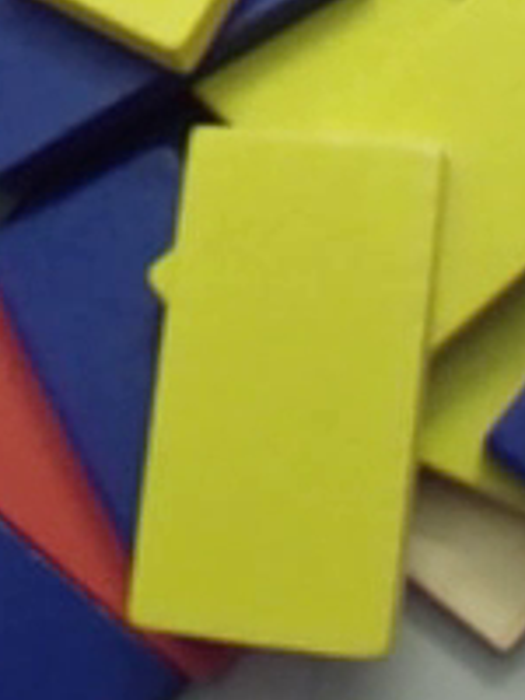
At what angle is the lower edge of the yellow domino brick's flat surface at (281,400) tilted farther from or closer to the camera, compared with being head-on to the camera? 4° closer
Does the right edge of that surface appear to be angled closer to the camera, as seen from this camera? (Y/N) Y
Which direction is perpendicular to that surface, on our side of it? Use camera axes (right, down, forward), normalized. [-0.18, -0.11, -0.98]
